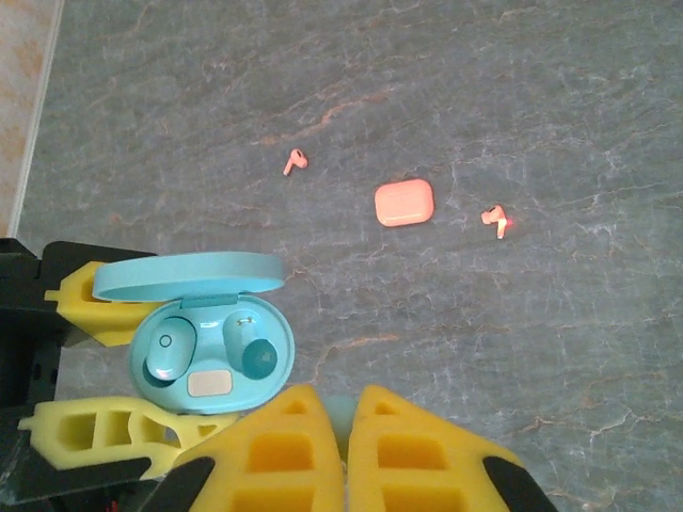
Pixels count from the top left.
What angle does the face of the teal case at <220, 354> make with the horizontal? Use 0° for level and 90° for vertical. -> 20 deg
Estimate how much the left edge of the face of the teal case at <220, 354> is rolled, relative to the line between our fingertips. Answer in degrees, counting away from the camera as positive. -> -3
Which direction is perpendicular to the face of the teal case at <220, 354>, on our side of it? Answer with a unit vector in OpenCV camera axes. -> (0.04, -0.23, -0.97)
